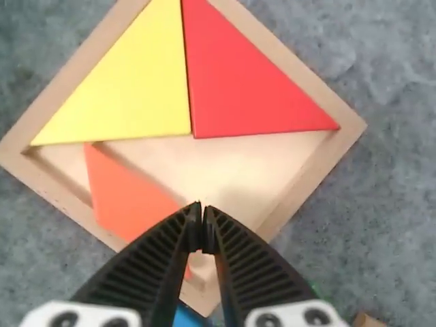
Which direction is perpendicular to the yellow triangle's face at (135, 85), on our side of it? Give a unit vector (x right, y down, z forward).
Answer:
x=0.12, y=0.10, z=-0.99
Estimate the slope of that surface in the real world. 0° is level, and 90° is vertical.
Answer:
0 degrees
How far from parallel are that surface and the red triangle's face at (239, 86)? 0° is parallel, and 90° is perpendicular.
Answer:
1 degree
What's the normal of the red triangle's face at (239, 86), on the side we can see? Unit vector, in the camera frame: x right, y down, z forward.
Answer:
x=0.12, y=0.08, z=-0.99
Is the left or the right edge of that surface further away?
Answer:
The right edge
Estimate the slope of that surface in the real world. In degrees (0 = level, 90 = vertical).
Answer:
1 degree
